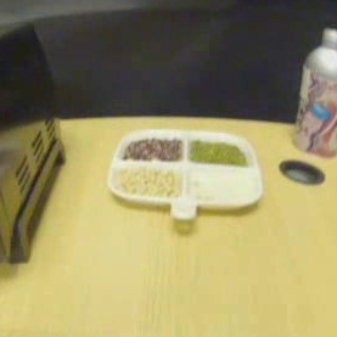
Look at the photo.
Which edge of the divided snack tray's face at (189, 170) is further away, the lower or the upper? the upper edge
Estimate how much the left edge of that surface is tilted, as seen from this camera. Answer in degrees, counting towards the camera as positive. 3
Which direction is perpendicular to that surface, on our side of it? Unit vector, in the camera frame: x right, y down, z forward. (-0.01, -0.85, -0.53)
